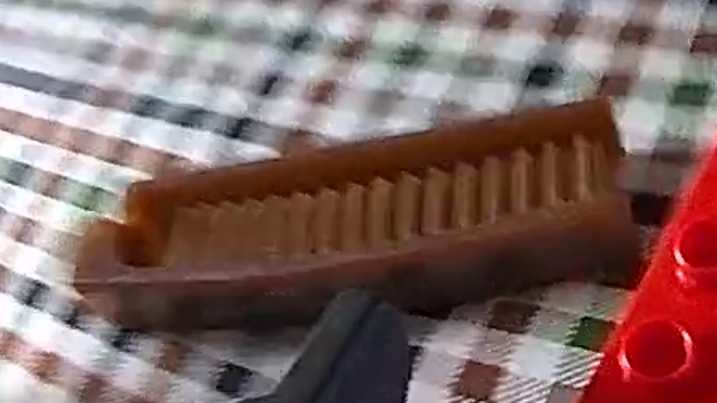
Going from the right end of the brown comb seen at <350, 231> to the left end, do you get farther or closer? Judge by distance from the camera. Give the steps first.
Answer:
Ends: left <71, 279>; right <631, 175>
Axis, right to left (right, down, forward): [-0.91, 0.19, 0.37]
Result: farther
